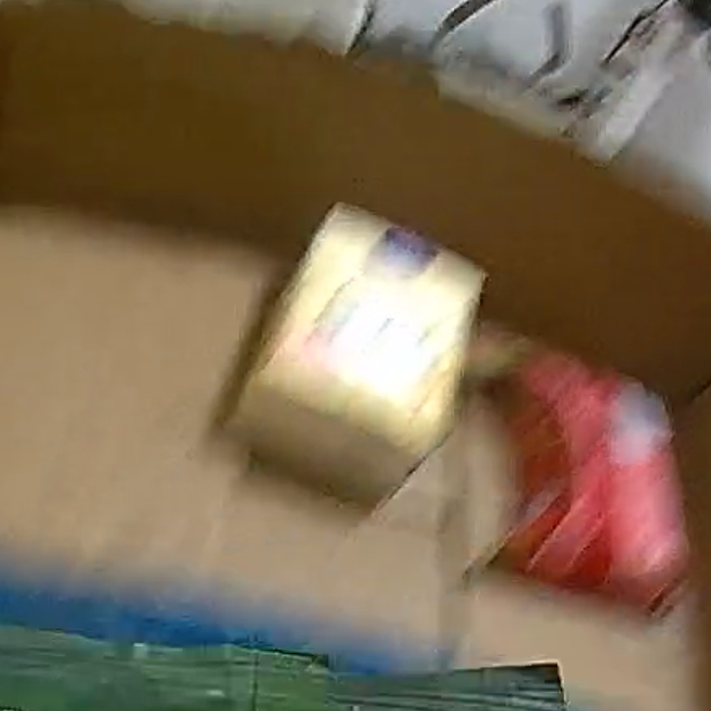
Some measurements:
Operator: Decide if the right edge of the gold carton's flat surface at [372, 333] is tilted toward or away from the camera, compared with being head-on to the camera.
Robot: Away.
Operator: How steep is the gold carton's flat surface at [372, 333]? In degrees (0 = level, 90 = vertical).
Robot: 7 degrees.
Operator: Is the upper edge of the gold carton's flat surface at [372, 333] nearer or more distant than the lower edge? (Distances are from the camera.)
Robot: More distant.
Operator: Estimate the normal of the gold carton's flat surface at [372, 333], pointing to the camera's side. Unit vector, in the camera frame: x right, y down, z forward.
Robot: x=0.34, y=-0.59, z=-0.73
